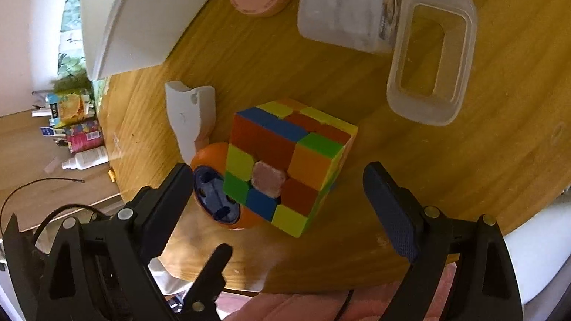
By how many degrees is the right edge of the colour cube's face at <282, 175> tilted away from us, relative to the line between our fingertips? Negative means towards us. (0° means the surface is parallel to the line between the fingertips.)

-29

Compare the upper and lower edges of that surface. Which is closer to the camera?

Upper.

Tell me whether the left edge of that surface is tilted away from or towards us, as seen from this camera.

Away.

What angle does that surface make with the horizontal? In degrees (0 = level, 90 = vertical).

2 deg.

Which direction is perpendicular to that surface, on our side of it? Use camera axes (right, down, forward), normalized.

(-0.46, 0.36, -0.81)

